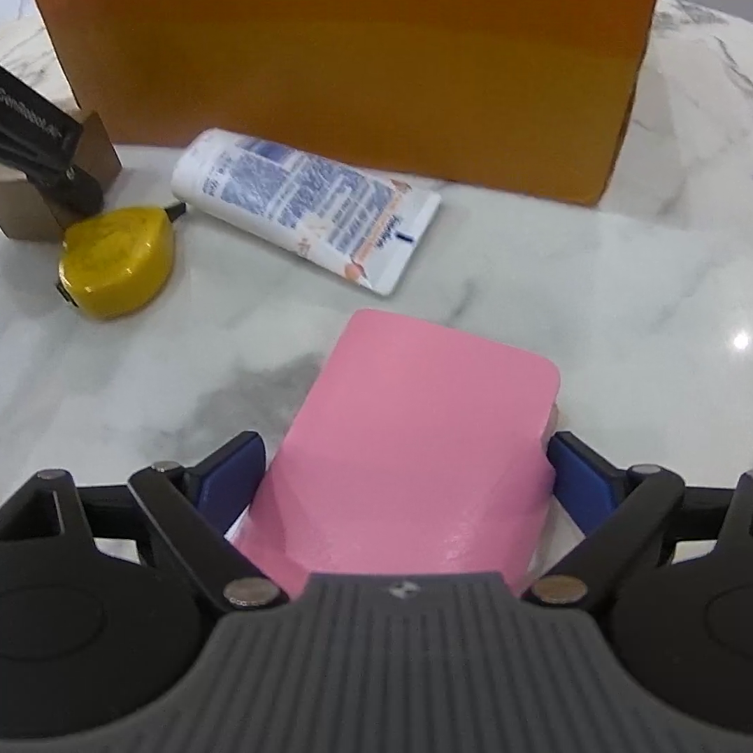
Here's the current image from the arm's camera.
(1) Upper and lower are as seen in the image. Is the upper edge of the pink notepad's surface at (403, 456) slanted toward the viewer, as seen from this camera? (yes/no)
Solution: no
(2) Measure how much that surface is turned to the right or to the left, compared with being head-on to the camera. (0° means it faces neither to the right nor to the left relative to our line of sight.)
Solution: left by 5°
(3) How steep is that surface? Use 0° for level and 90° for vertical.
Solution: 3°
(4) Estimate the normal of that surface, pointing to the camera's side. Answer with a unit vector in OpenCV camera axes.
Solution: x=-0.12, y=-0.49, z=-0.86
